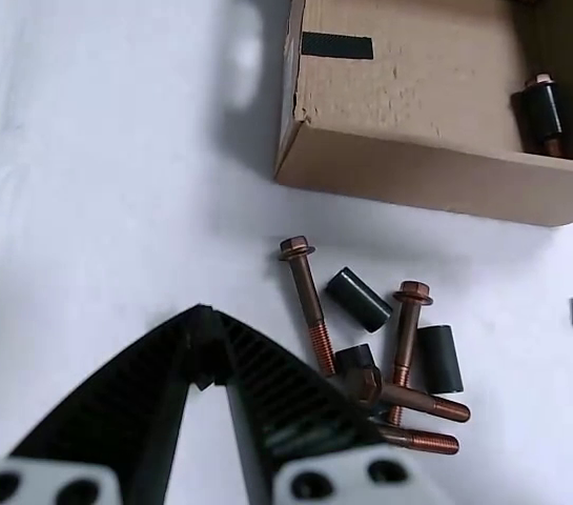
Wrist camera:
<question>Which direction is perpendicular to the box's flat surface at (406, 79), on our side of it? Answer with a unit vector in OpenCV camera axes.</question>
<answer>x=0.21, y=-0.33, z=-0.92</answer>
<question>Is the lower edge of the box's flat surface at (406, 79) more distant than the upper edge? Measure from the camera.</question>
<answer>no</answer>
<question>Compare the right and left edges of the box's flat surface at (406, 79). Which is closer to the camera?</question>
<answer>left</answer>
